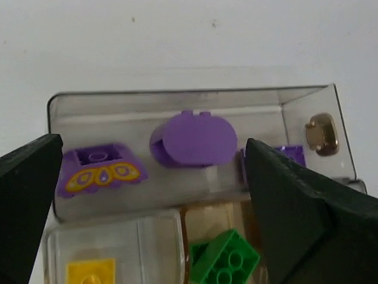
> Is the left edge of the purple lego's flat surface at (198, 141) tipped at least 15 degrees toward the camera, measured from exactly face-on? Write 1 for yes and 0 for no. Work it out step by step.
Normal (right, down, forward): (0.36, -0.20, -0.91)
Result: 1
